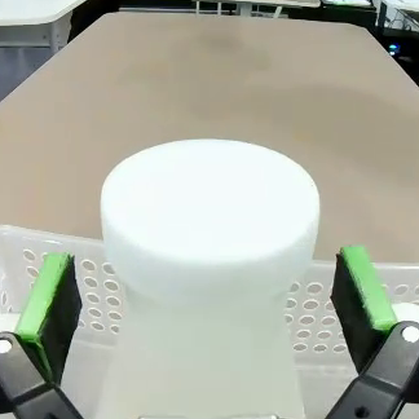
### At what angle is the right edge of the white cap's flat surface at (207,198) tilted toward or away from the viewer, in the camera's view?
Away from the viewer by 2°

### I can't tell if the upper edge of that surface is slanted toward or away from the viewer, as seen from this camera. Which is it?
Away from the viewer

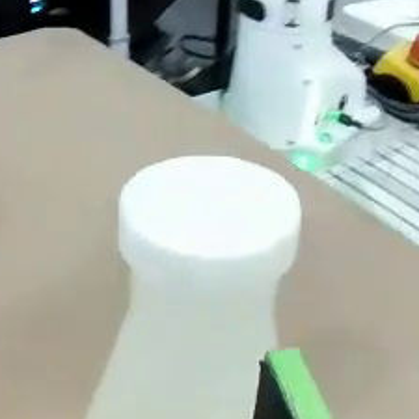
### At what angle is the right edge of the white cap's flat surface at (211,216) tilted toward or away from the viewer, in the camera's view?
Away from the viewer by 5°

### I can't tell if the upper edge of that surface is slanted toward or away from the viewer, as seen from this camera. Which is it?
Away from the viewer

